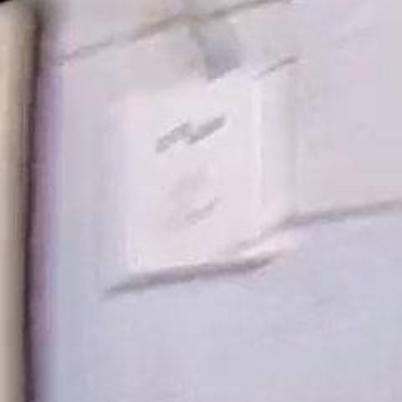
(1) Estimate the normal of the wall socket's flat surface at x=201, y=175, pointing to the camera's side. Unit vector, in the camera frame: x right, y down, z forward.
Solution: x=-0.57, y=-0.09, z=-0.82
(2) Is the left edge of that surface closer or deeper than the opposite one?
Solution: deeper
